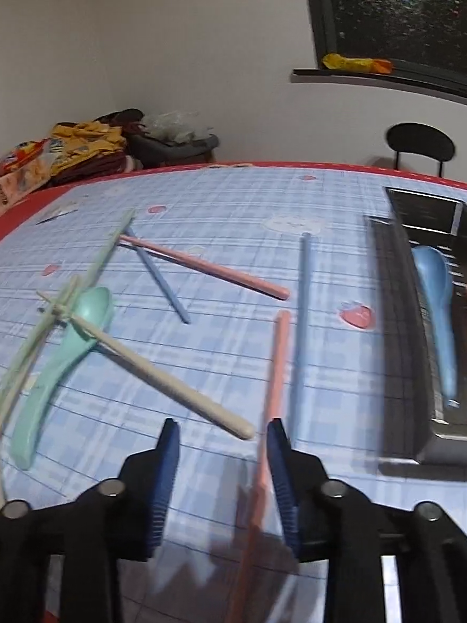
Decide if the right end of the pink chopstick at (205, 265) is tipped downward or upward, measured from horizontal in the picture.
Downward.

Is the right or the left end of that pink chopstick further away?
The left end.

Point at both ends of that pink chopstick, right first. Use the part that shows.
(289, 297) and (120, 237)

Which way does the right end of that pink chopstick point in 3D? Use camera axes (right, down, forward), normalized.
[0.79, 0.35, -0.51]

